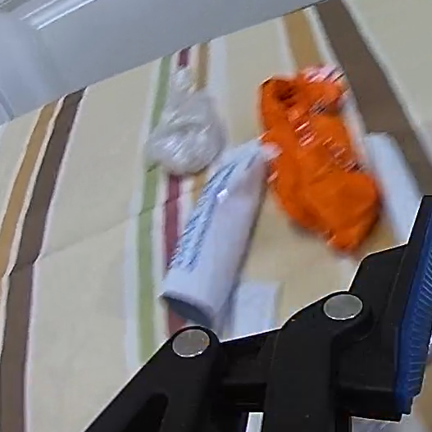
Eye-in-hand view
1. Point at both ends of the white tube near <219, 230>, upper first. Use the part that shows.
<256, 139> and <188, 324>
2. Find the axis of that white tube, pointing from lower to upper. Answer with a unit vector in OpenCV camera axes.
x=0.30, y=-0.68, z=0.67
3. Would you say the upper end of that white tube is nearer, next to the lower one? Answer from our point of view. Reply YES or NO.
NO
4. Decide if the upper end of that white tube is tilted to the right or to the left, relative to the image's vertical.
to the right
